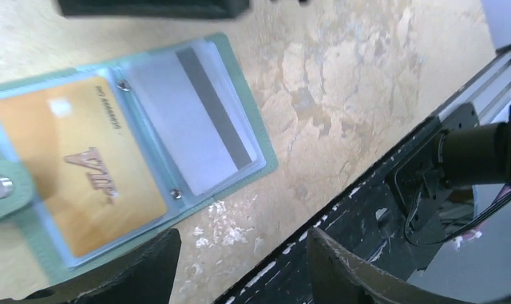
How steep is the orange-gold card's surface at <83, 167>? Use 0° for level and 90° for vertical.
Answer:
0 deg
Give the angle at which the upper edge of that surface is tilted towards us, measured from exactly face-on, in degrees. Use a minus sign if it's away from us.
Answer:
-6
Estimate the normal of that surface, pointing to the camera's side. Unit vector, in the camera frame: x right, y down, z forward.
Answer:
x=0.52, y=-0.14, z=-0.84
